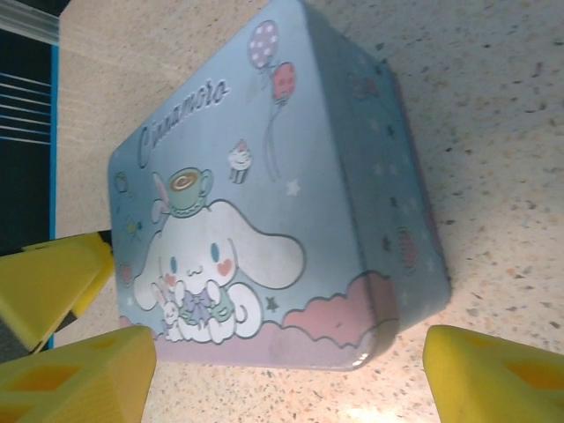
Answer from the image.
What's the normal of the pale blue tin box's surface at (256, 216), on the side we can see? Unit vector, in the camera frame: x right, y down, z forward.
[-0.69, -0.01, -0.73]

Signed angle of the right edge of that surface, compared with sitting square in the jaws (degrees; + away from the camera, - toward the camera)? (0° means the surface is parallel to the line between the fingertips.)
-42

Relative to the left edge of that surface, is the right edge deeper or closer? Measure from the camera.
closer

